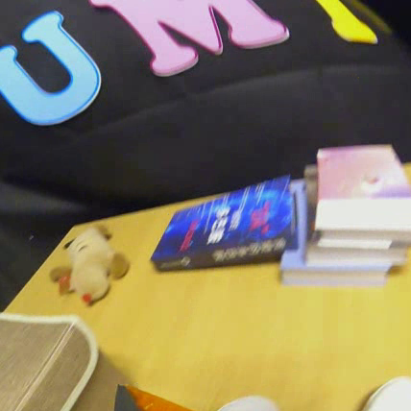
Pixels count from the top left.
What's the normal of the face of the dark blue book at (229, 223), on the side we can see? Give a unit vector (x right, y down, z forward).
x=-0.46, y=-0.78, z=-0.42
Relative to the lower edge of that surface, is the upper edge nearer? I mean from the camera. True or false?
False.
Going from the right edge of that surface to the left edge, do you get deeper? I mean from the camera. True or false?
True.
